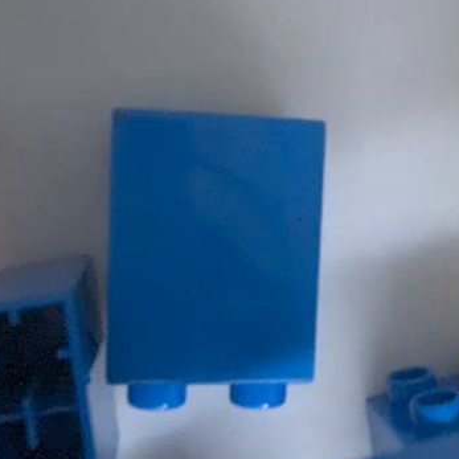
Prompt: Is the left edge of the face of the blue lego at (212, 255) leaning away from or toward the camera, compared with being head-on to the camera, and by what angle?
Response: toward by 4 deg

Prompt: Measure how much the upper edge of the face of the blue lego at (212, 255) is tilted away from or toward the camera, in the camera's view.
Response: toward by 7 deg

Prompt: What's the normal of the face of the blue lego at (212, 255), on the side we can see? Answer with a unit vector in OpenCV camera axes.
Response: x=0.09, y=0.09, z=-0.99

